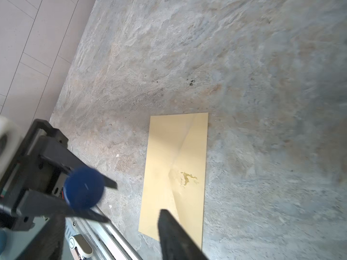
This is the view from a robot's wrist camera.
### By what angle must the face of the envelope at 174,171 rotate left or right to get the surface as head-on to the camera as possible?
turn it 21° right

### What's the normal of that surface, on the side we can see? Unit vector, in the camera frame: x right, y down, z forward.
[-0.36, -0.23, -0.90]

